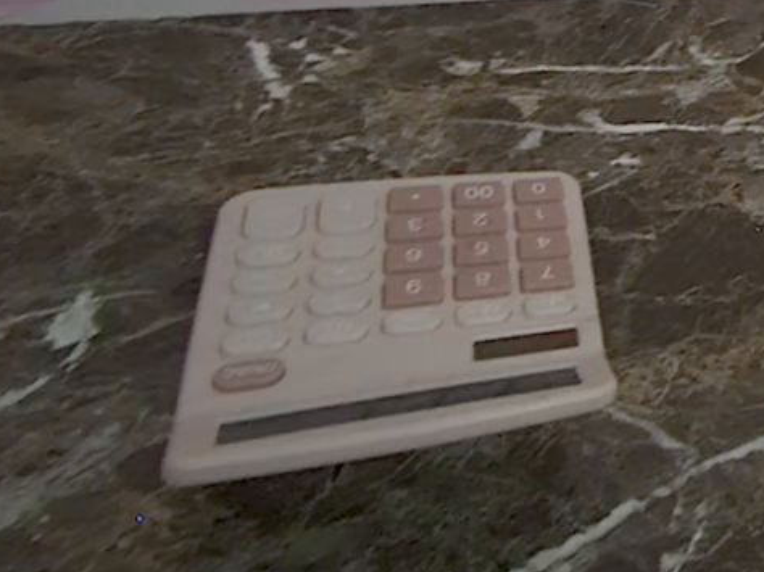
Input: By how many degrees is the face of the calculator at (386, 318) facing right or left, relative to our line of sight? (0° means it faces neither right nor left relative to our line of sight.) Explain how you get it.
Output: Normal (right, down, forward): (0.04, -0.76, -0.65)
Result: Right by 3°.
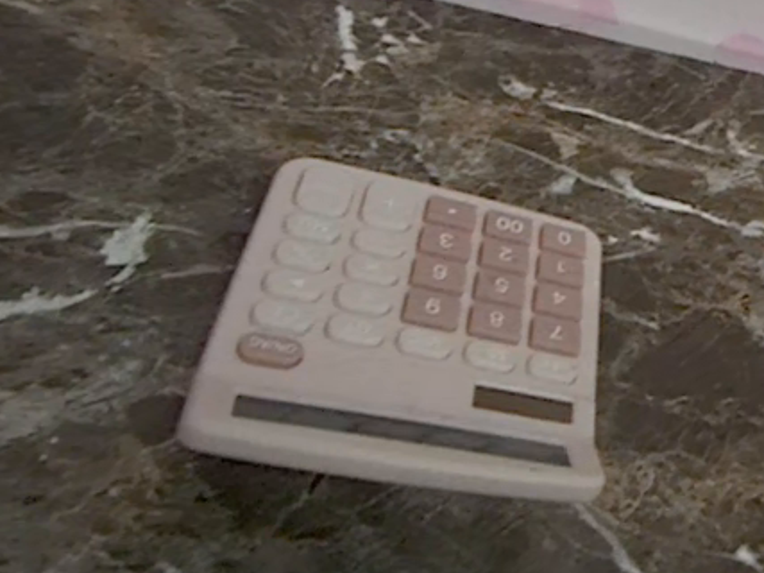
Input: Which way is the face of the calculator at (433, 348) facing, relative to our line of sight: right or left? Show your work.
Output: Normal (right, down, forward): (0.30, -0.72, -0.63)
Result: Right.
